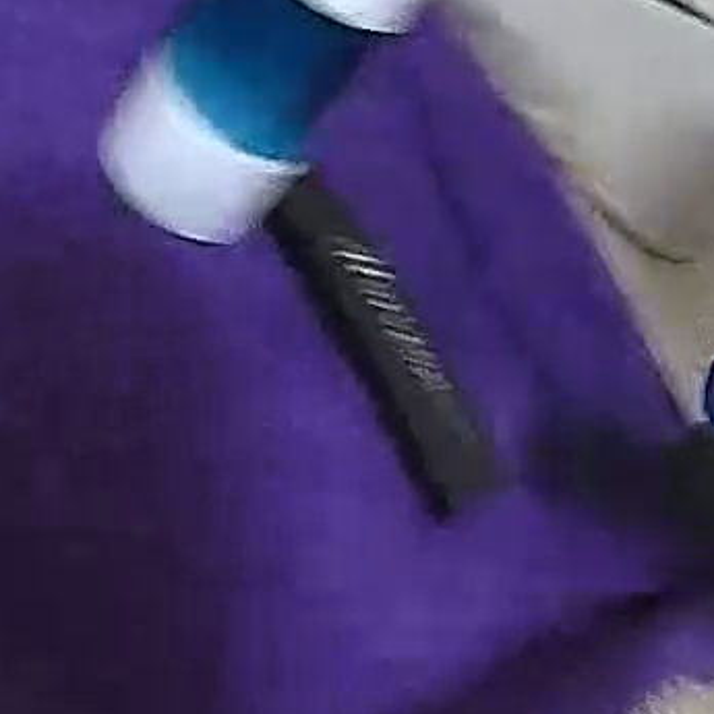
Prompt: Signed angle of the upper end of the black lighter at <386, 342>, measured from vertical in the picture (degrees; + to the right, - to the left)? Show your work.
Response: Ends: upper <286, 188>; lower <476, 501>
Result: -31

